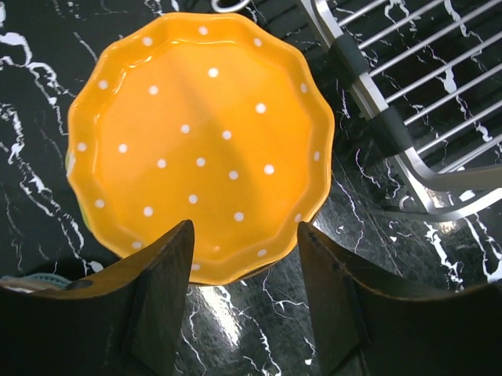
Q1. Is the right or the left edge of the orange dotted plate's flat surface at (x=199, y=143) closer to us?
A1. the right edge

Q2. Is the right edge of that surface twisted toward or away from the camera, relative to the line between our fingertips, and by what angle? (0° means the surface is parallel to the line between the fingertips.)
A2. 5 deg toward the camera

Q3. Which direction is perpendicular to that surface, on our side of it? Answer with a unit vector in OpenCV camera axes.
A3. (-0.09, 0.00, -1.00)

